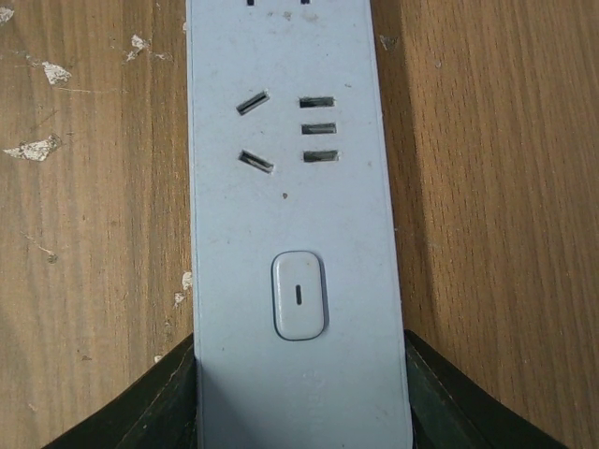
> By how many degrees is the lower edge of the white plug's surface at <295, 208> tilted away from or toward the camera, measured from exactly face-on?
13 degrees toward
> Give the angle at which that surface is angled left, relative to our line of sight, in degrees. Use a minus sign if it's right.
-2
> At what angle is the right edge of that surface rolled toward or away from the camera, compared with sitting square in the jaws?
3 degrees away
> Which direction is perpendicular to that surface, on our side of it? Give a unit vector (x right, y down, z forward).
(0.04, -0.17, -0.98)
